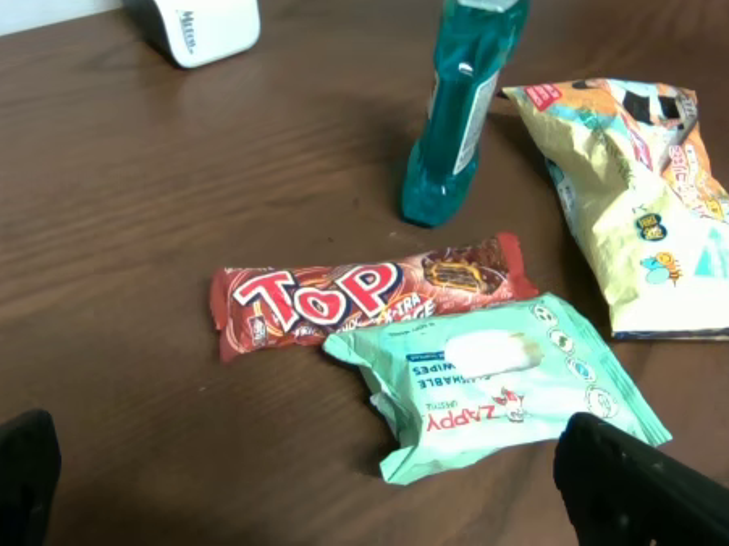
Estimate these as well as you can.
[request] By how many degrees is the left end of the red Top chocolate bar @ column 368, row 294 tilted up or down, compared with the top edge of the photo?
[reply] 10 deg down
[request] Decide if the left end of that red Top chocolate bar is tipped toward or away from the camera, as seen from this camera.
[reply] toward the camera
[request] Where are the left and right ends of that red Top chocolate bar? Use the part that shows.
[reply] column 213, row 321 and column 532, row 266
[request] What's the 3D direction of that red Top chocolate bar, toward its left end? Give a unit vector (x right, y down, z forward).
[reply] x=-0.95, y=0.16, z=-0.27
